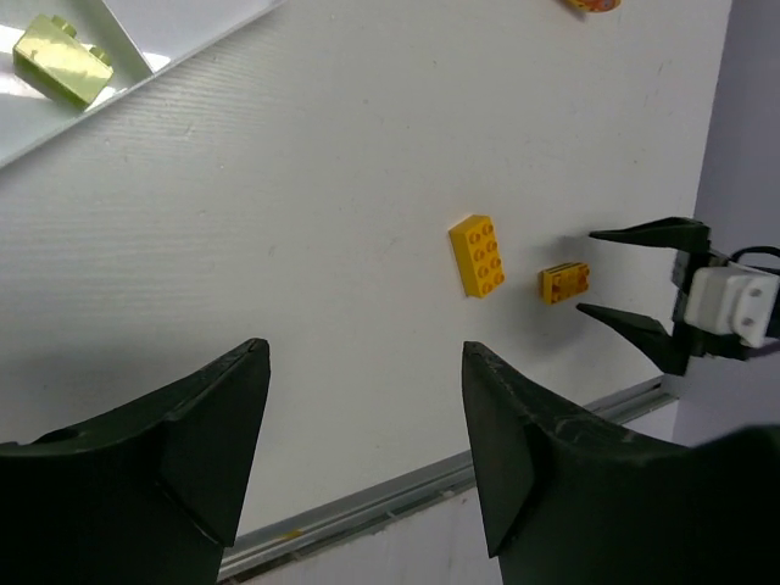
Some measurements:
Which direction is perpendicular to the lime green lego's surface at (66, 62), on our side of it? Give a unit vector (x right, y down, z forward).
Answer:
(0.60, 0.17, -0.78)
